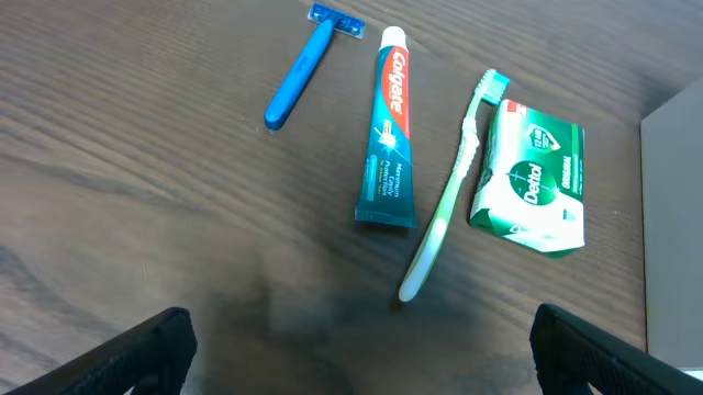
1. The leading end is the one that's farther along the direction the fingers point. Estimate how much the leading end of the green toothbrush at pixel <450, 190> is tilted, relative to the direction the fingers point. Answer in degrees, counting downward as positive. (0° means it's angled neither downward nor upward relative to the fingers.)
-32
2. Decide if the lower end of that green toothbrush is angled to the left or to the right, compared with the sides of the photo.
left
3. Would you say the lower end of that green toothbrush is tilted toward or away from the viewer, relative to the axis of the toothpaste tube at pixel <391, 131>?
toward
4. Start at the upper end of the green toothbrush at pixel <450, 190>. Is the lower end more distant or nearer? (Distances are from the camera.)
nearer
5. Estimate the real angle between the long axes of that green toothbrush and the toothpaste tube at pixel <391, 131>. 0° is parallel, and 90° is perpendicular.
22 degrees
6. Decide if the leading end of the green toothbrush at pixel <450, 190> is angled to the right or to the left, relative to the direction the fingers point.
right
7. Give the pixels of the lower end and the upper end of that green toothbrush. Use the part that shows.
<411, 305> and <490, 68>
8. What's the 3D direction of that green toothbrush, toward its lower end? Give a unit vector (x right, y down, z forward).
x=-0.39, y=0.78, z=-0.49
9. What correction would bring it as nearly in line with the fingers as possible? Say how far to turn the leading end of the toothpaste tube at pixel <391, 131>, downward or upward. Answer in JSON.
{"turn": "down", "degrees": 42}
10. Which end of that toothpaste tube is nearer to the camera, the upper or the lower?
lower
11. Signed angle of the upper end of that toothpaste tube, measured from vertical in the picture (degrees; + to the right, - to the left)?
2
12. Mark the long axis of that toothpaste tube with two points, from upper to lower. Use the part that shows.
<394, 26> and <388, 226>
